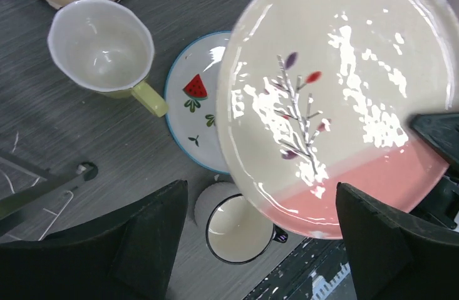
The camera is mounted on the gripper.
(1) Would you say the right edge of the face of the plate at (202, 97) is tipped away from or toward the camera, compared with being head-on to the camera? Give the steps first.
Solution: Normal (right, down, forward): x=0.37, y=0.10, z=-0.93
Result: Away from the camera.
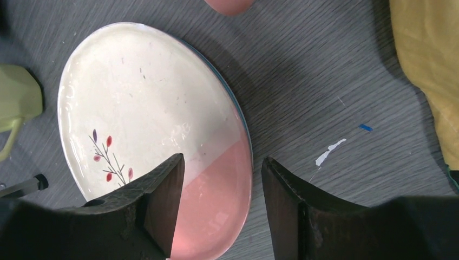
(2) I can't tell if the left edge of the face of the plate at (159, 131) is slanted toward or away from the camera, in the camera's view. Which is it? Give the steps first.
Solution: Normal (right, down, forward): x=-0.43, y=0.25, z=-0.87
Result: Away from the camera.
